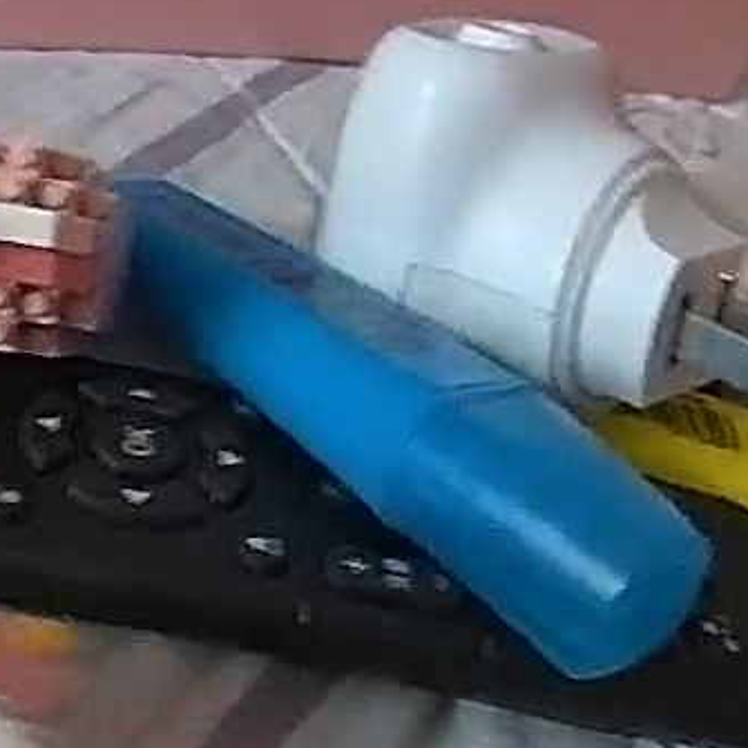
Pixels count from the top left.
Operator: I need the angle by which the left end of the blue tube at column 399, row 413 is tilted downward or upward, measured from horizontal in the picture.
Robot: up by 38°
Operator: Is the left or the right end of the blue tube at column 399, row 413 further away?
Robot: left
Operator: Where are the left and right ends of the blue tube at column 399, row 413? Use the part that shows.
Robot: column 105, row 200 and column 676, row 641
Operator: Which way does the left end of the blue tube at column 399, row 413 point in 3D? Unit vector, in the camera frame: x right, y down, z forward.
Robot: [-0.67, -0.47, 0.57]
